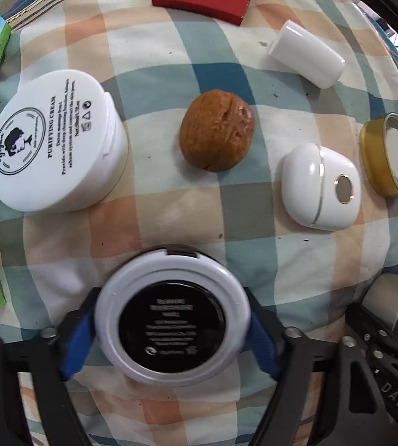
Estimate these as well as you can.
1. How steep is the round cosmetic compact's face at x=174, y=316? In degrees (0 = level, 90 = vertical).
5°
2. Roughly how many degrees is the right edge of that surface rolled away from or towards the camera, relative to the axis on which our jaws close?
towards by 1°
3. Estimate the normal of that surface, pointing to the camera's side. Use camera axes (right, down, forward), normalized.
(0.14, -0.02, -0.99)
